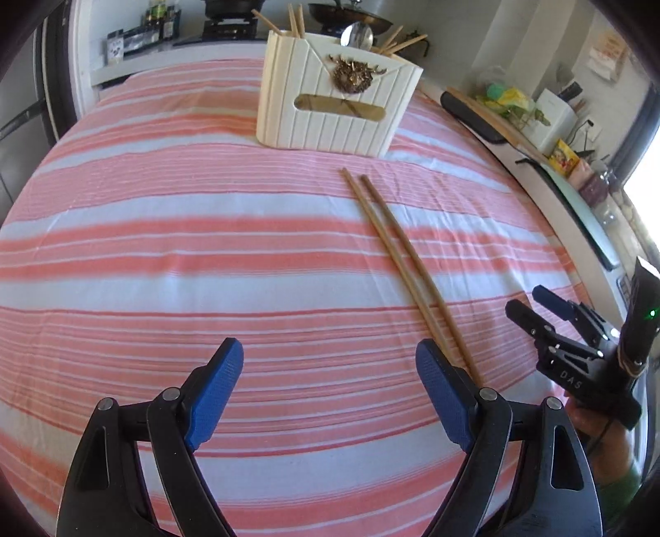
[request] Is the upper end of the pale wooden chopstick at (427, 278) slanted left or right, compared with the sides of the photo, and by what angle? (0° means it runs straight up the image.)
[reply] 29° left
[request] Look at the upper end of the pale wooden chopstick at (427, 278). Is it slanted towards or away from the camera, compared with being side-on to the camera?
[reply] away
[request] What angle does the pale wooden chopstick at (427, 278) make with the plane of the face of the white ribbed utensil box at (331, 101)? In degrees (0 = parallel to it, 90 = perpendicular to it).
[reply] 80°
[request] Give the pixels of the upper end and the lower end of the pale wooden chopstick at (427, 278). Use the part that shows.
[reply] (362, 175) and (480, 387)
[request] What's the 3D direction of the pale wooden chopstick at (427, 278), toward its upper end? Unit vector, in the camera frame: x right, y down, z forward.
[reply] [-0.35, -0.82, 0.46]
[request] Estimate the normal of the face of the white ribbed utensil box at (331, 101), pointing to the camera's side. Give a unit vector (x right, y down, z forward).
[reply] [0.18, 0.84, -0.50]
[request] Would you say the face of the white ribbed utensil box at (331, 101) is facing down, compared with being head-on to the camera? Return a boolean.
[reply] true
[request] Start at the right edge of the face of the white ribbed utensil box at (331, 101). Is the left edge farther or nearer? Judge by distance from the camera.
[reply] nearer
